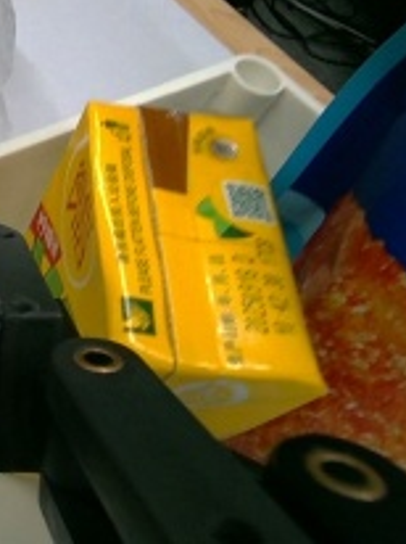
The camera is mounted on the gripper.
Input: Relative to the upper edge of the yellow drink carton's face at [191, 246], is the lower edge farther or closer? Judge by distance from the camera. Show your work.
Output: Normal (right, down, forward): (0.45, -0.46, -0.76)
Result: closer
